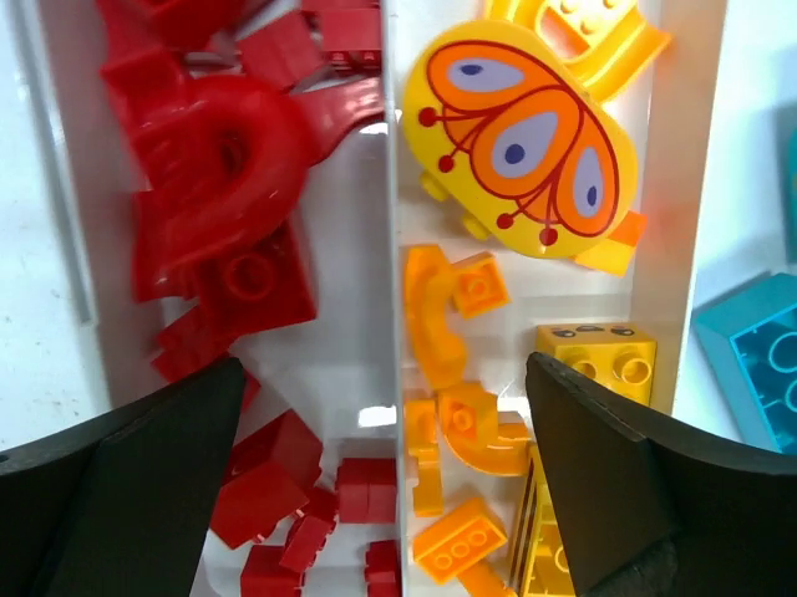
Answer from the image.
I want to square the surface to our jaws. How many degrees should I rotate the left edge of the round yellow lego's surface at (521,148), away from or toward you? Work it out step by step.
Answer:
Normal (right, down, forward): [-0.13, 0.39, -0.91]
Line between the fingertips: [1.00, -0.01, -0.01]
Result: Turn it 7 deg toward me
